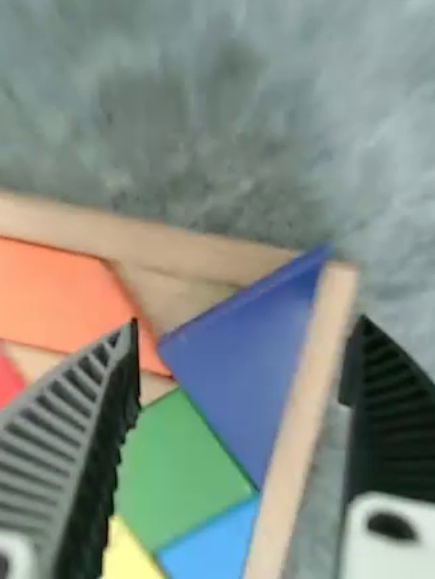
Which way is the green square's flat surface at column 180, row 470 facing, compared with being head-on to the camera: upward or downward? Down.
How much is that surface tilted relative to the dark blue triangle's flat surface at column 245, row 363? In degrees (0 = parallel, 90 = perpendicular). 3°.
